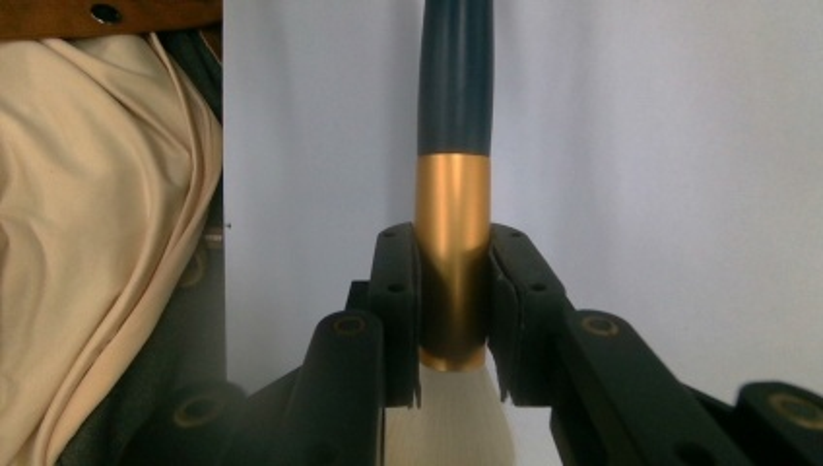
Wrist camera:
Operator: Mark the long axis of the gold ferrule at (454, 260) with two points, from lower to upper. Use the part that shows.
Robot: (452, 370) and (456, 154)
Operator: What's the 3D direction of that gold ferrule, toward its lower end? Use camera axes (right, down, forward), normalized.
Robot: [-0.01, 1.00, 0.08]
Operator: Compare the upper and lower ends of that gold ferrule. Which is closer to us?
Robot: Upper.
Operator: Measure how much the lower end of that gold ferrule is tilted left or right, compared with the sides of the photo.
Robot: 1 degree left.
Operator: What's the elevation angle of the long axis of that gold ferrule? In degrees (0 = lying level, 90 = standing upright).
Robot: 7 degrees.
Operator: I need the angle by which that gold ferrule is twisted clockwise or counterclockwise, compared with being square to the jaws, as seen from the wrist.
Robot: 0 degrees.
